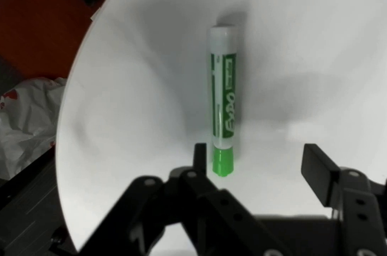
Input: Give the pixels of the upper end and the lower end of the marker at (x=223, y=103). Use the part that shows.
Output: (x=223, y=25) and (x=223, y=176)
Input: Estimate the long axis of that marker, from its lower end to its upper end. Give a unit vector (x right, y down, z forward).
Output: [-0.05, -0.92, -0.39]
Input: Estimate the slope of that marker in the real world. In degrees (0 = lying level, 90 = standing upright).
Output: 0°
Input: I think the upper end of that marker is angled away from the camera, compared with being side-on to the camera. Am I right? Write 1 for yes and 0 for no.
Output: 0
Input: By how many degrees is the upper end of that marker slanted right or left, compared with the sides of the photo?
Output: 0°
